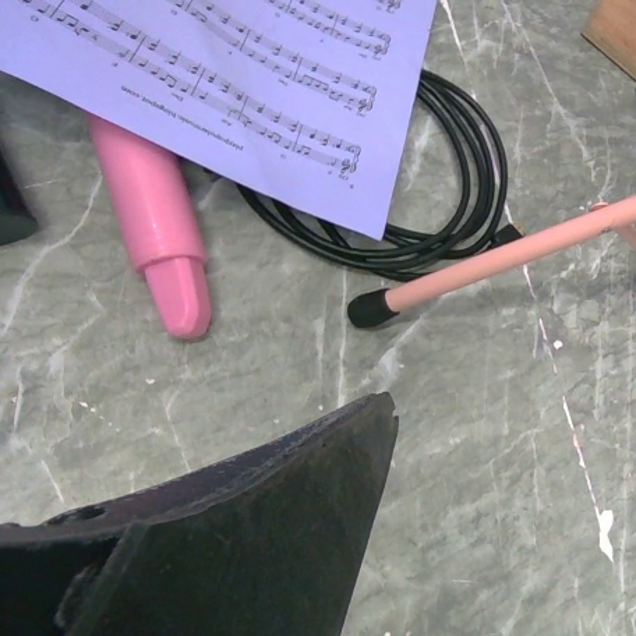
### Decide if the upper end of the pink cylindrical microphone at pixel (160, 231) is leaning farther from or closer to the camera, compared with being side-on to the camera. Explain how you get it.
Ends: upper (119, 114); lower (197, 337)
Axis, lower to upper (right, down, forward): [-0.29, -0.95, 0.13]
Result: farther from the camera

